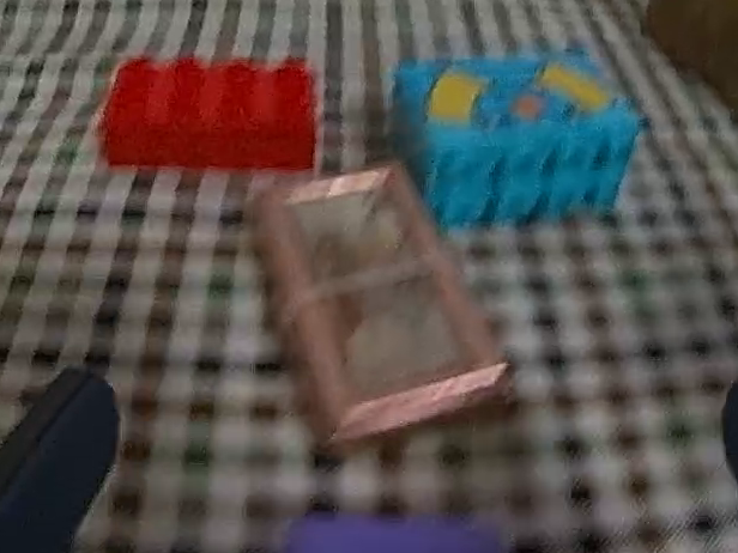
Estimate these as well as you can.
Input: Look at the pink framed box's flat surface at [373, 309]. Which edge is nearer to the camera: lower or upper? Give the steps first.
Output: Normal (right, down, forward): [0.02, -0.63, -0.78]
Result: The lower edge
